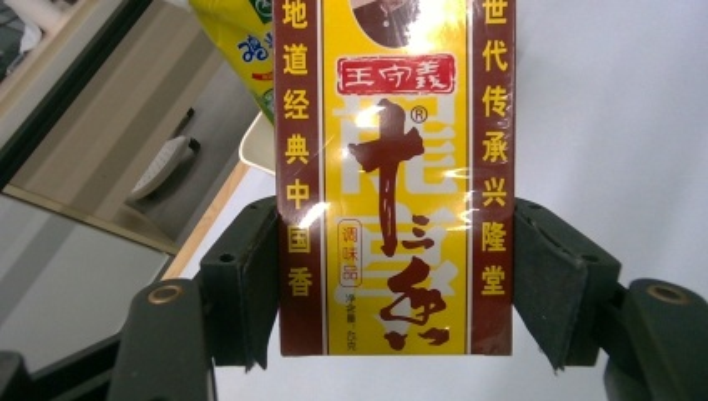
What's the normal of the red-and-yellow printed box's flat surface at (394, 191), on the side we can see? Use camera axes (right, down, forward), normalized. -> x=-0.02, y=0.08, z=-1.00
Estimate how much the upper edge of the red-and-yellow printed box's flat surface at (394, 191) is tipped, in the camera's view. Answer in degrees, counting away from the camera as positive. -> -3
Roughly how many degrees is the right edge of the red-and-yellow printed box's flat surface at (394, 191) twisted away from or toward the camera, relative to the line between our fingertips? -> Toward by 1 degree
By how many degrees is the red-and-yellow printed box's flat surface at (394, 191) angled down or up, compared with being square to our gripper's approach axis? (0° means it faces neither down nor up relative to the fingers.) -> Up by 13 degrees
